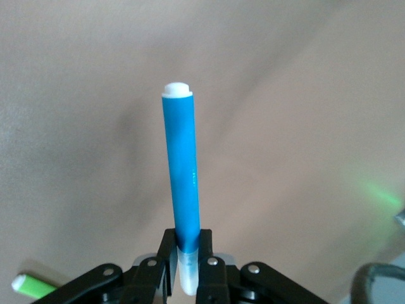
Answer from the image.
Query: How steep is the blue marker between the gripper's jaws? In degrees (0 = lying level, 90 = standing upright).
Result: 7°
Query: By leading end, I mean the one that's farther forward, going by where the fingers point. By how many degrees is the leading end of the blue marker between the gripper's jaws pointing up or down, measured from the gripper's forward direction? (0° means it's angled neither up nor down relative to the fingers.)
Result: Down by 73°
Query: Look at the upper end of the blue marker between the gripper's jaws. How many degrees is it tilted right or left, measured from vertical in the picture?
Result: Left by 4°
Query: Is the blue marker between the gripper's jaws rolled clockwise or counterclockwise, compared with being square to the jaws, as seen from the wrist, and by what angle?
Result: Counterclockwise by 1°
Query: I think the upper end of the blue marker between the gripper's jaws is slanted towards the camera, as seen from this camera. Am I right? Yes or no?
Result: Yes
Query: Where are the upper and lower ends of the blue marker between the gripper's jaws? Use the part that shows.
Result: (177, 82) and (190, 295)
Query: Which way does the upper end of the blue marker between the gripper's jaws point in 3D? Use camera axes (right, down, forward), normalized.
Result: (-0.02, -0.92, -0.40)
